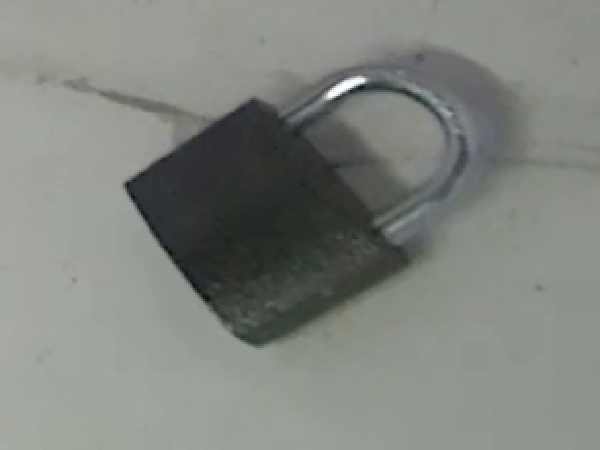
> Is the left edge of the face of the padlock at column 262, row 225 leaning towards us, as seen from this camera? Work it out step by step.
Normal (right, down, forward): (-0.37, -0.23, -0.90)
Result: No.
